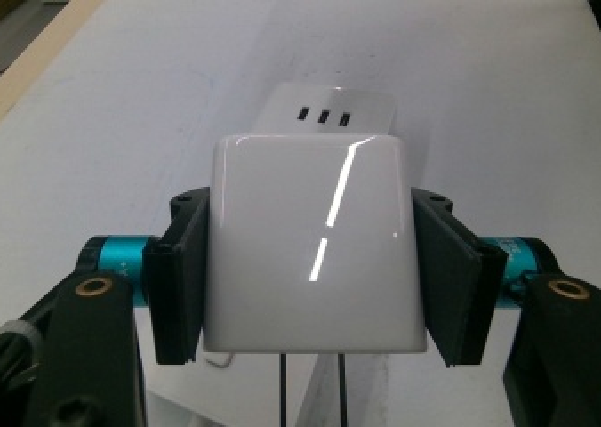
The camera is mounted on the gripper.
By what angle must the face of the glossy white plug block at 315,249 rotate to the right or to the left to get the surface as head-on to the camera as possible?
turn it 4° left
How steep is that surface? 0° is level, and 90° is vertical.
23°
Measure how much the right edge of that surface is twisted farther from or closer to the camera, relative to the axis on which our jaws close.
2° closer
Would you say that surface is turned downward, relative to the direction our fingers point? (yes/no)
no
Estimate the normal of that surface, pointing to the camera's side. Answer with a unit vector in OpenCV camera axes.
x=0.03, y=-0.20, z=-0.98
